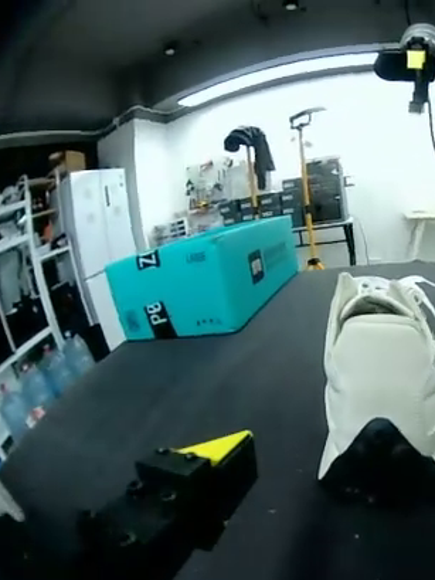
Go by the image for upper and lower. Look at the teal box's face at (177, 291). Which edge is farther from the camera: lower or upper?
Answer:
Lower
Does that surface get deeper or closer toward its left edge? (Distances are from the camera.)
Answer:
Deeper
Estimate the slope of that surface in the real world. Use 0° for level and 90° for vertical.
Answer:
89 degrees
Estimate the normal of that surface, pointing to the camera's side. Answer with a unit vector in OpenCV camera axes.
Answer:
(-0.46, 0.32, -0.83)
